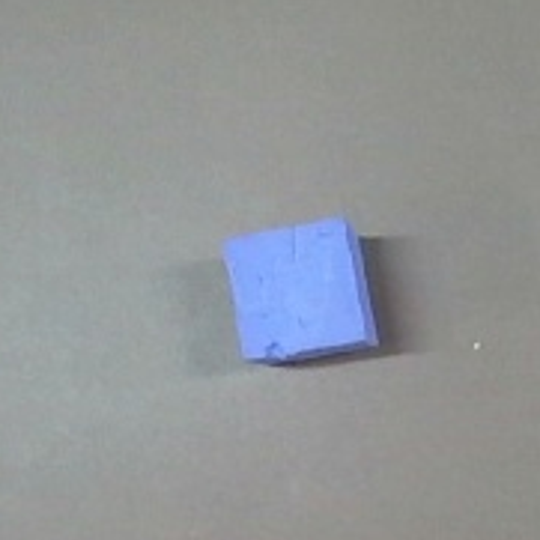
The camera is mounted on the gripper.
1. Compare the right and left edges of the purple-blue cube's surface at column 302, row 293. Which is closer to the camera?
the right edge
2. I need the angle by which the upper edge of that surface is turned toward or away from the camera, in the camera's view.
6 degrees away from the camera
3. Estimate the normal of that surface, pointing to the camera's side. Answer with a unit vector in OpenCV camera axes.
(-0.20, -0.13, -0.97)
